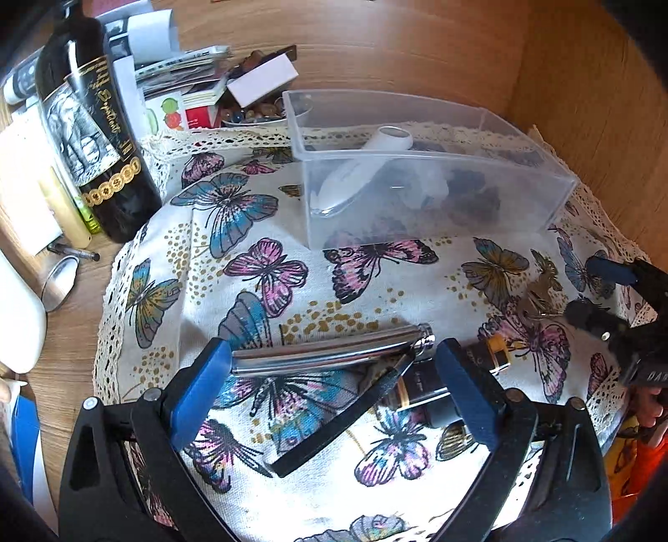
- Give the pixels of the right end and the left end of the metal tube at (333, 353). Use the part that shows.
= (433, 331) and (231, 367)
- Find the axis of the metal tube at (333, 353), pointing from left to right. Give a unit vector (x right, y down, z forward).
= [0.98, -0.14, 0.15]
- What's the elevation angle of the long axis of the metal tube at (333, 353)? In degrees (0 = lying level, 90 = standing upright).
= 1°
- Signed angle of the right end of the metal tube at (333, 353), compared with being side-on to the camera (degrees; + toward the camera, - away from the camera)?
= -6
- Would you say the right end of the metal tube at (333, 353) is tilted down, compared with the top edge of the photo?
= no
